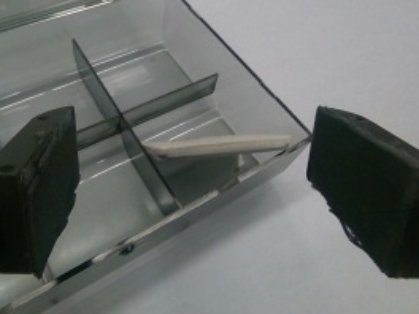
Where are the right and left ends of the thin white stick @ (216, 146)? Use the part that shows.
(292, 141) and (144, 151)
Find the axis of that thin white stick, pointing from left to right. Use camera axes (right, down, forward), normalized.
x=0.95, y=-0.08, z=0.29
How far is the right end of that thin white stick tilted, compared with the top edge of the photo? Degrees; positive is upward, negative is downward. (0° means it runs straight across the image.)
4
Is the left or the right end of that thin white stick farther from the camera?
the right end
